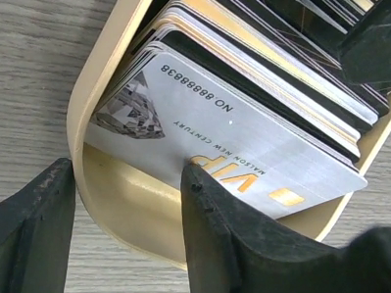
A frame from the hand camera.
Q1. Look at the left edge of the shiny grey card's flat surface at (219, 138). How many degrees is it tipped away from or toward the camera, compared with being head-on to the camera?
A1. 4 degrees toward the camera

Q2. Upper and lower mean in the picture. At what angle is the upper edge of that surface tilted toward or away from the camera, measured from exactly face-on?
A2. 41 degrees toward the camera

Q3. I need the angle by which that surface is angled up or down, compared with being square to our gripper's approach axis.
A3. 11 degrees up

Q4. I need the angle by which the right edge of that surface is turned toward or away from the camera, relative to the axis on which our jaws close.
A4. 6 degrees toward the camera

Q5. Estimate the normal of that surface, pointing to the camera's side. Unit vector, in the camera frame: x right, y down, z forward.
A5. x=0.00, y=0.67, z=-0.74

